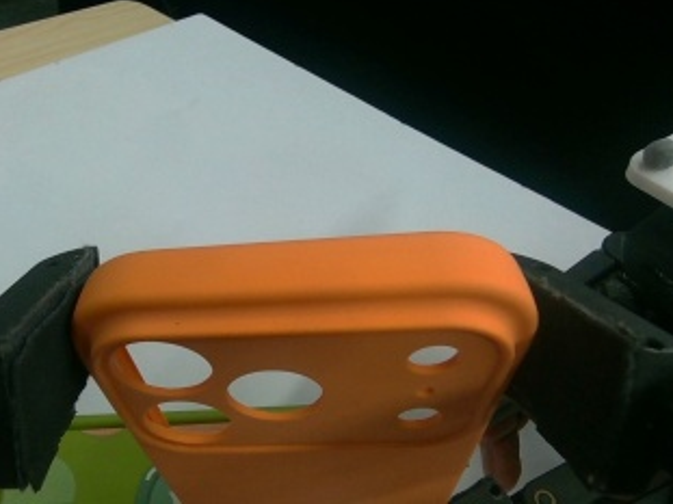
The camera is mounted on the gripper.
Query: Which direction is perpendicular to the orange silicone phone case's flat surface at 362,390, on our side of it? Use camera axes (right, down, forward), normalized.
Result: x=0.10, y=0.66, z=-0.74
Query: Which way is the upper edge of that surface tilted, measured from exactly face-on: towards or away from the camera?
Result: Towards.
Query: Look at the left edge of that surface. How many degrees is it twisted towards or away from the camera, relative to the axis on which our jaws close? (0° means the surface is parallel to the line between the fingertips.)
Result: Away by 3 degrees.
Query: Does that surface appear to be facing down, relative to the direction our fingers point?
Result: Yep.
